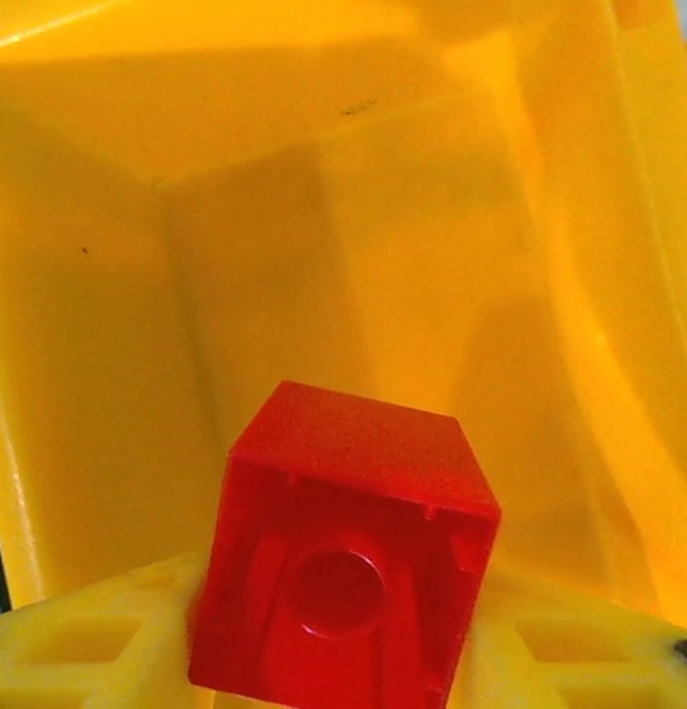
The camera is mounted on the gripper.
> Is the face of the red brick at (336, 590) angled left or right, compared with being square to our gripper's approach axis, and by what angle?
6° left
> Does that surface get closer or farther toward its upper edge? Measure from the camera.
Closer
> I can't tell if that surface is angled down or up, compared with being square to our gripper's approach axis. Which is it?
Up
